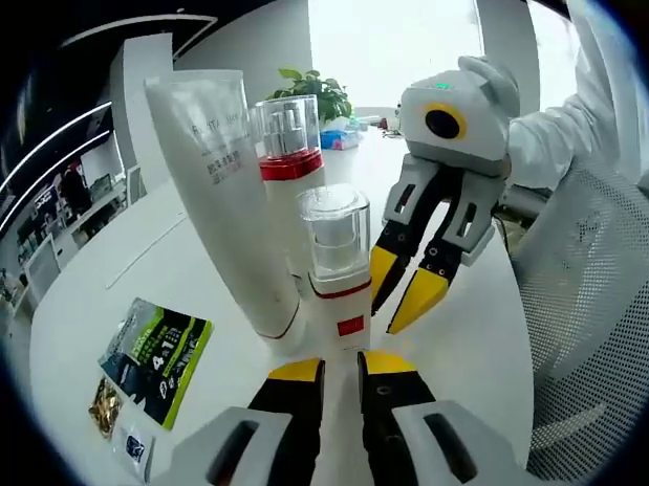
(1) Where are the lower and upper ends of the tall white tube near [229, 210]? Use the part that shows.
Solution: [294, 354] and [197, 59]
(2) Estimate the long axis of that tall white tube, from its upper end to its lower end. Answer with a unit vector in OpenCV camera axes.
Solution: x=0.14, y=0.83, z=0.54
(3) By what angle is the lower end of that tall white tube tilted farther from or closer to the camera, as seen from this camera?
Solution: Farther from the camera by 30°
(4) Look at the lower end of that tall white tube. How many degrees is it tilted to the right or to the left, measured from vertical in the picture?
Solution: To the right by 18°
